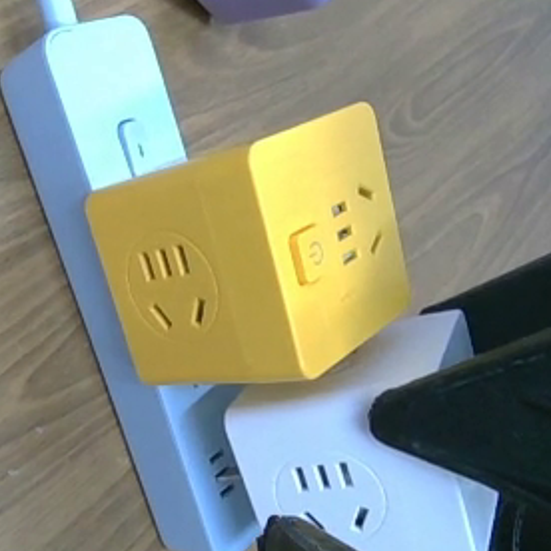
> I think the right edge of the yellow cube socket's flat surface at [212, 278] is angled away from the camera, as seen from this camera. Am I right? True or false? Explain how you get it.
Normal (right, down, forward): x=-0.52, y=0.29, z=-0.80
Result: False
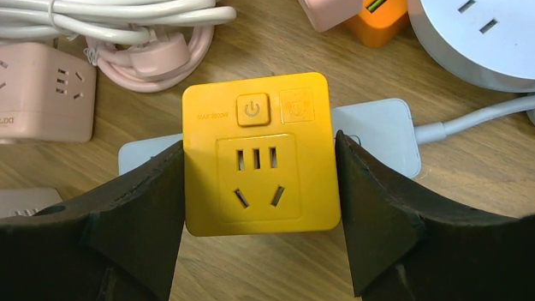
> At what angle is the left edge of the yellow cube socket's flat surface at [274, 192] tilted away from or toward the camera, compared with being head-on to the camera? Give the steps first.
Normal (right, down, forward): x=-0.15, y=0.00, z=-0.99
Result: 8 degrees away
